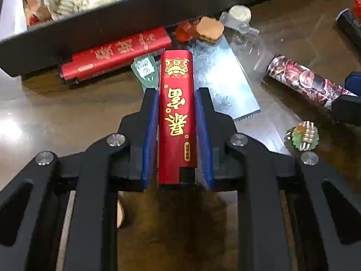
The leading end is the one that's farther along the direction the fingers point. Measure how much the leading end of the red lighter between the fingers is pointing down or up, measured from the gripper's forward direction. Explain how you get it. Ends: upper 177,50; lower 175,186
Axis, lower to upper (right, down, forward): (0.00, -0.98, 0.20)
Fingers: (-0.02, -0.64, 0.76)
Result: Up by 38°
